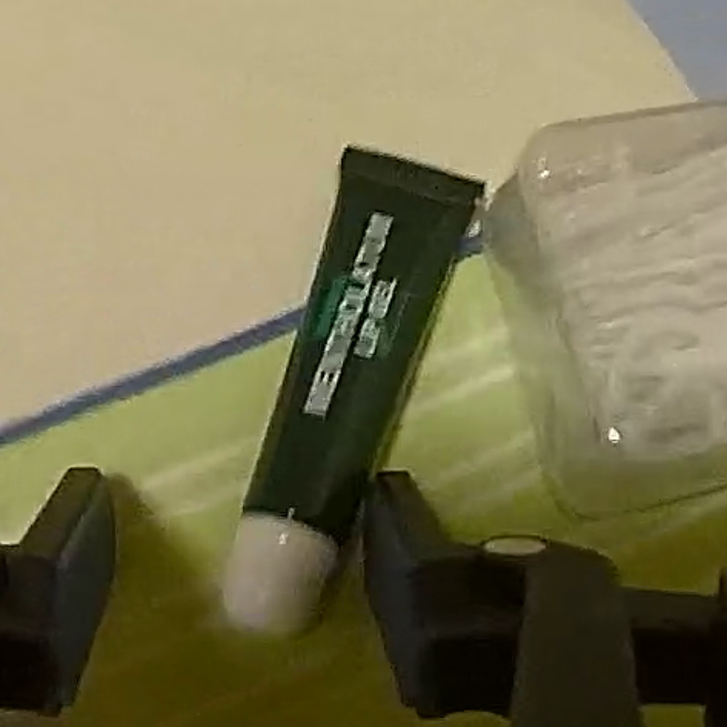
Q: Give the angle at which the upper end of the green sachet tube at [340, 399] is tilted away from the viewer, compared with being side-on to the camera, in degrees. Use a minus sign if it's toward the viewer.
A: -11
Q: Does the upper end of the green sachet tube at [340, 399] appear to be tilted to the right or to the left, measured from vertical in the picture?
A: Right
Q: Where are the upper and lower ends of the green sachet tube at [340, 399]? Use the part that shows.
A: [421, 162] and [254, 632]
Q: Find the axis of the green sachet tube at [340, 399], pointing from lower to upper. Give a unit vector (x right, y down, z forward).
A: x=0.33, y=-0.93, z=-0.14
